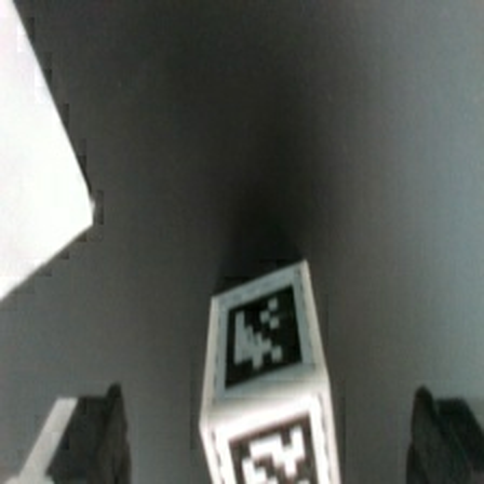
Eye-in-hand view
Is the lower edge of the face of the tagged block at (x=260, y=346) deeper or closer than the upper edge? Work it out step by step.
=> Normal (right, down, forward): (-0.25, -0.86, -0.45)
Result: closer
